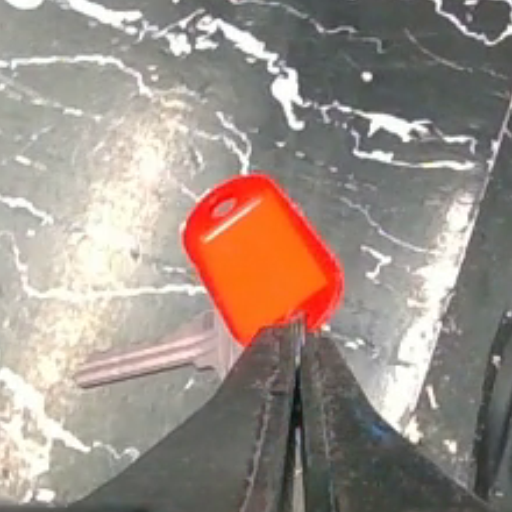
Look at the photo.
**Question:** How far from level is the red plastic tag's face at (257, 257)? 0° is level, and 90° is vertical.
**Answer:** 41 degrees

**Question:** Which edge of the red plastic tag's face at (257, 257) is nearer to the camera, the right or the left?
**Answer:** right

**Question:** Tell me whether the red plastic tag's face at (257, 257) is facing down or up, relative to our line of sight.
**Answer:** up

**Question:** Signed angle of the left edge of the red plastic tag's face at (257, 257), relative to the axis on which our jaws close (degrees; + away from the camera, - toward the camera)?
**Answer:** 24

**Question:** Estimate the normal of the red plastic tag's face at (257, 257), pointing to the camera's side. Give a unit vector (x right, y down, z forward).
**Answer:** [-0.43, -0.62, -0.65]

